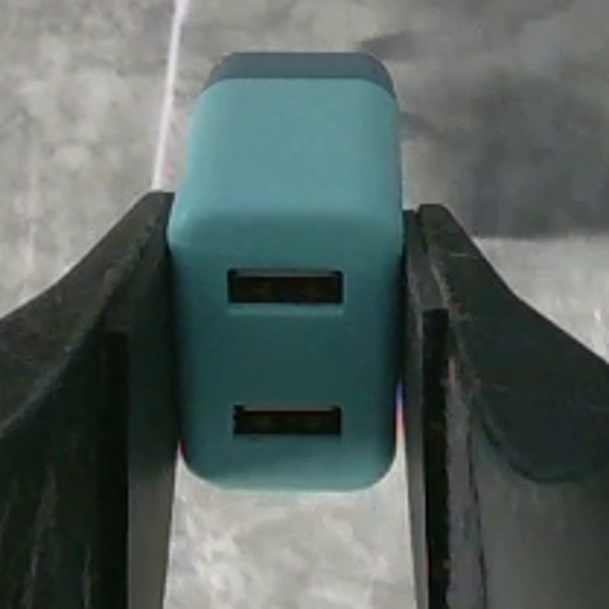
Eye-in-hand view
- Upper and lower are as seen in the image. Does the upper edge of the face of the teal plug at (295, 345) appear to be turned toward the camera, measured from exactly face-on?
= yes
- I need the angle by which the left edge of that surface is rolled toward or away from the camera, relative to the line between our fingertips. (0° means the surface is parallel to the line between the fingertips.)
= 0 degrees
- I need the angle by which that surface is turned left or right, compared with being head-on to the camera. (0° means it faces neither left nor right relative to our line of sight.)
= 3 degrees left
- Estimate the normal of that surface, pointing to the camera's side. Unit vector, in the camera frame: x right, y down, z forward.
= (-0.04, 0.51, -0.86)
